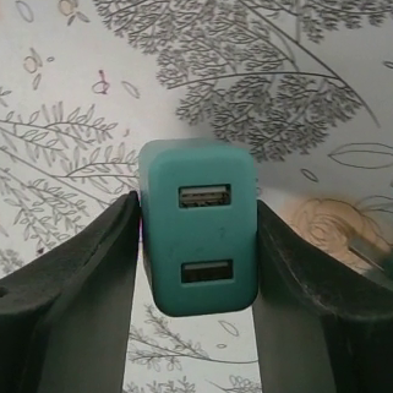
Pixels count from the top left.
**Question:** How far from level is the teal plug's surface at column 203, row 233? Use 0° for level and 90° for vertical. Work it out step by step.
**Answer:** Normal (right, down, forward): (0.09, 0.26, -0.96)
Up: (-0.37, 0.46, -0.81)
Result: 31 degrees

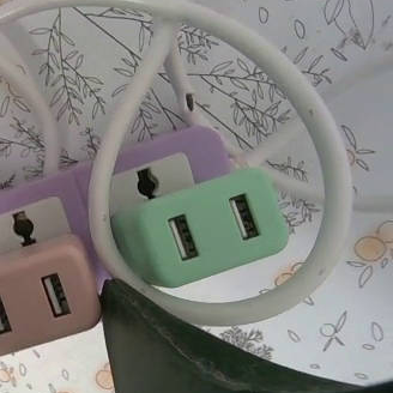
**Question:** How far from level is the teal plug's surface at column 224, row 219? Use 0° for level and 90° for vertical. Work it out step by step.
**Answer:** Normal (right, down, forward): (0.26, 0.16, -0.95)
Up: (0.24, 0.20, -0.95)
Result: 3 degrees

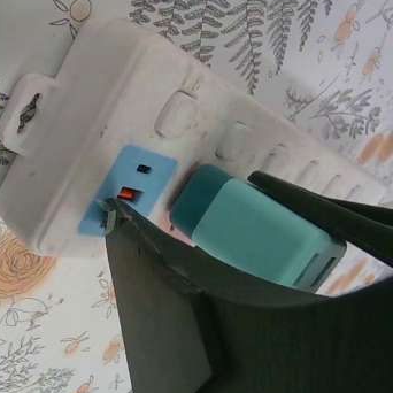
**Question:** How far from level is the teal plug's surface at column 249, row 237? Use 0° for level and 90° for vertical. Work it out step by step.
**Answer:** Normal (right, down, forward): (-0.47, -0.05, -0.88)
Up: (0.73, 0.52, -0.45)
Result: 89 degrees

